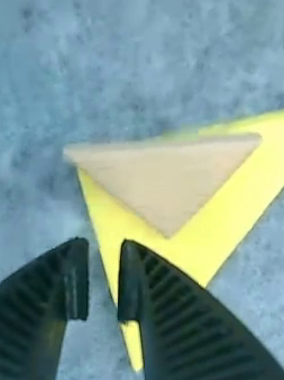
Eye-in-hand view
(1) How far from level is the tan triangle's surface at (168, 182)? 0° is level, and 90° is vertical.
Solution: 2 deg
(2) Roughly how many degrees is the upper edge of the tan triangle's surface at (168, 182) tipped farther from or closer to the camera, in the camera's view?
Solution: 27 deg closer
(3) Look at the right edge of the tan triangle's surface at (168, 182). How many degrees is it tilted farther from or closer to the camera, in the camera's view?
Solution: 3 deg farther
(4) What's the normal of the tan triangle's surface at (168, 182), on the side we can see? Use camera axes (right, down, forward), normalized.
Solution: x=0.00, y=0.46, z=-0.89
